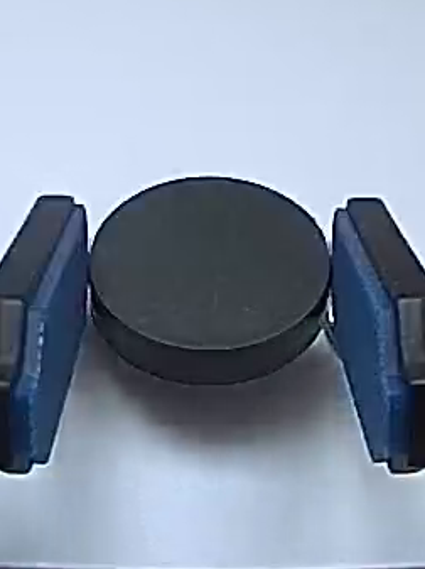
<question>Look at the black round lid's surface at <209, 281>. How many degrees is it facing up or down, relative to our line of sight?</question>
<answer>up by 26°</answer>
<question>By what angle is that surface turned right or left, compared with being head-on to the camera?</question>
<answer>right by 1°</answer>
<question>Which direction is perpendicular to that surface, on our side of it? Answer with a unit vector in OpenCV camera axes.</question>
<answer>x=0.01, y=-0.43, z=-0.90</answer>
